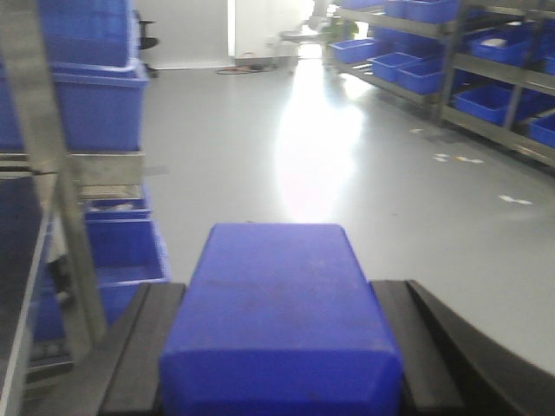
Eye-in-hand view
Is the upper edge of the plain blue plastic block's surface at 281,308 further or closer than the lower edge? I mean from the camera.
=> Further
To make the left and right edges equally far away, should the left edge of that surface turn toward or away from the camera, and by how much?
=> 0 degrees
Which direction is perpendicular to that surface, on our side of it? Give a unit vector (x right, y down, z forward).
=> [0.00, -0.92, -0.40]
